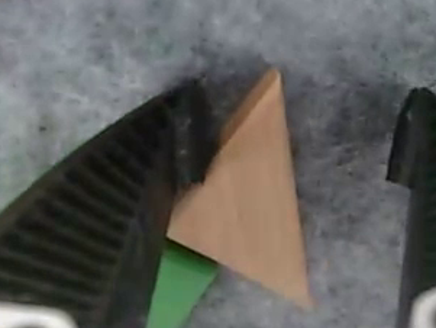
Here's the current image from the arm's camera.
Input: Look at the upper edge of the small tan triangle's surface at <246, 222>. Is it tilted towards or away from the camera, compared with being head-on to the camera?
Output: towards
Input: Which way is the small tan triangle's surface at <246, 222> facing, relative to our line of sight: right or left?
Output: right
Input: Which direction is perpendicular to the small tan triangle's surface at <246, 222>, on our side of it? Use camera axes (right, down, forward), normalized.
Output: [0.27, 0.51, -0.82]
